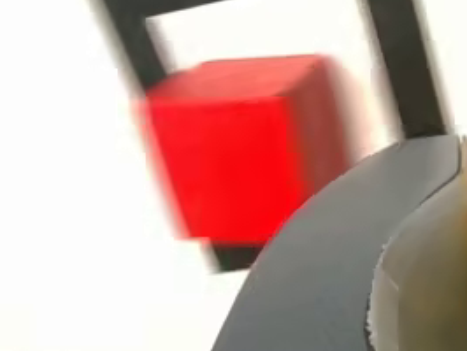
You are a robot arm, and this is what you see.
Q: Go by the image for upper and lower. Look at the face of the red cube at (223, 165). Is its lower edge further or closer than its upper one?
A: further
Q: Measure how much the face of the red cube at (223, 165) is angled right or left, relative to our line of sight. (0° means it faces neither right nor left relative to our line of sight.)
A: 26° left
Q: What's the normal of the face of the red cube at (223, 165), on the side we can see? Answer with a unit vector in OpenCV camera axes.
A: x=-0.39, y=0.40, z=-0.83
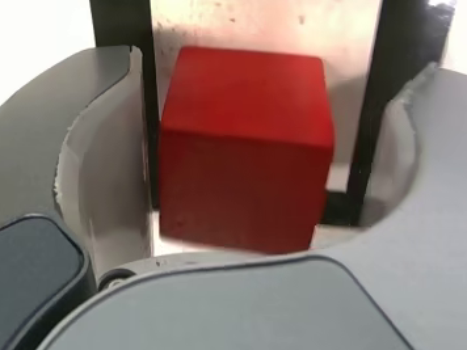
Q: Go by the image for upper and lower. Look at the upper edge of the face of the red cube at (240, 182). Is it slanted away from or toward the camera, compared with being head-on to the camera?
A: toward
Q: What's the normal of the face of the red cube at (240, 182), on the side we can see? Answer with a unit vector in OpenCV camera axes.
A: x=-0.09, y=0.60, z=-0.79
